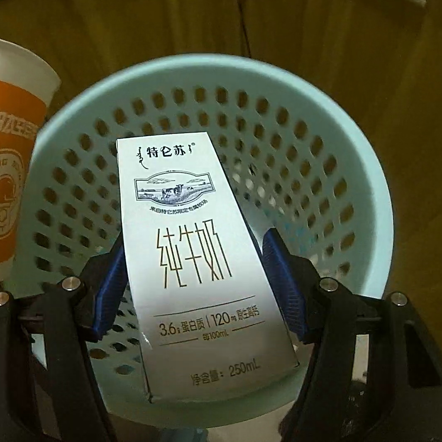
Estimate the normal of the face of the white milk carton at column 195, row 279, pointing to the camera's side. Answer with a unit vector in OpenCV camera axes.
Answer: [0.12, -0.48, -0.87]
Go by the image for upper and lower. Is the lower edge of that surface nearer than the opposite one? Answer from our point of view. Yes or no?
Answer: yes
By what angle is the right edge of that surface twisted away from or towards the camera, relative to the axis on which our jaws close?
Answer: 3 degrees away from the camera
